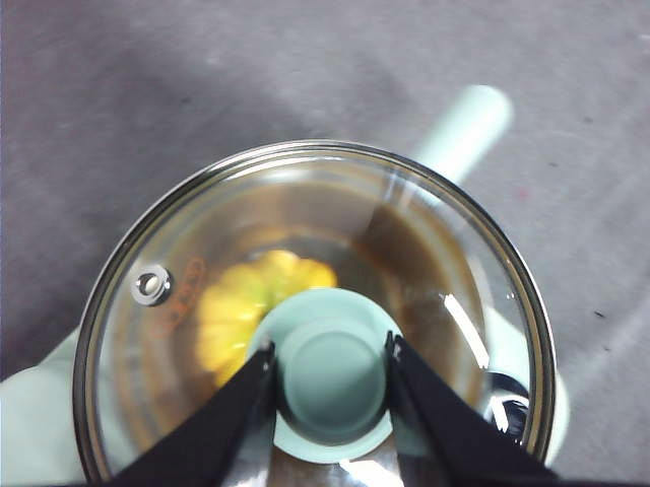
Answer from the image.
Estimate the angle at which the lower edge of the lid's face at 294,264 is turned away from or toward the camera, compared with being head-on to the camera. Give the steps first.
Normal (right, down, forward): [0.04, -0.14, -0.99]
Result: toward the camera by 6°
